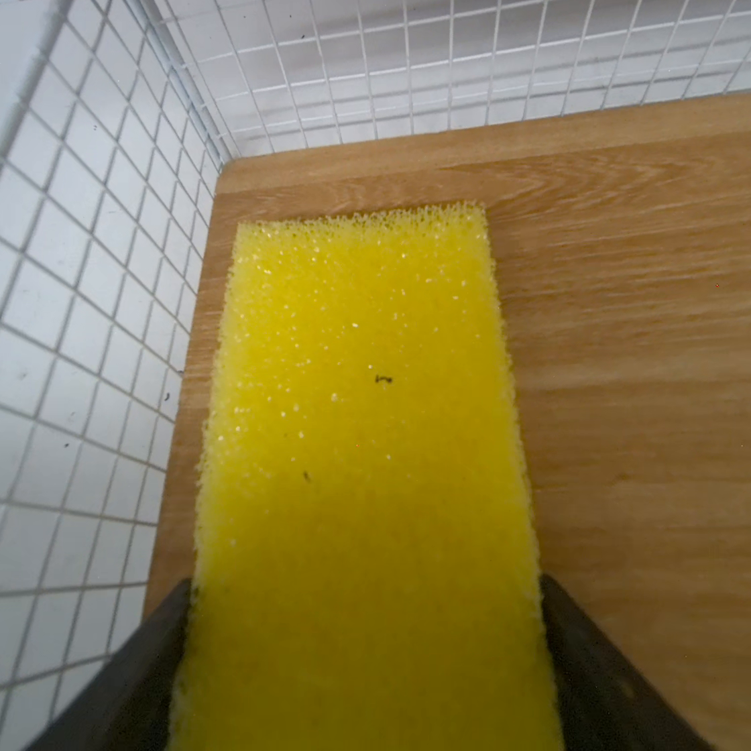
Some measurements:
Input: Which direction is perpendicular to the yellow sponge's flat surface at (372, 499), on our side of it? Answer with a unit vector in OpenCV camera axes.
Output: x=-0.07, y=-0.38, z=-0.92
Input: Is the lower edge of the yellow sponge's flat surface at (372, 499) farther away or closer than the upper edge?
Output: closer
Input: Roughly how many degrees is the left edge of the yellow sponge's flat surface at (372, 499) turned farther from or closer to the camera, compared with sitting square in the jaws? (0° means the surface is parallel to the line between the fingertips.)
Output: farther by 6 deg
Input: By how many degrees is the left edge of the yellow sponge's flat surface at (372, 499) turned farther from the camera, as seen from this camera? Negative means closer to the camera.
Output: 4
